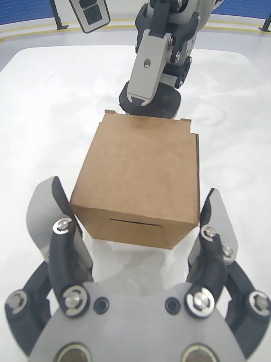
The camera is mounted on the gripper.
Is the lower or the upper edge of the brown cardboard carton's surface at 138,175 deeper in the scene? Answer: upper
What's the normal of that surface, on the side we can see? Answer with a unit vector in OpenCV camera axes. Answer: (0.00, -0.57, -0.82)
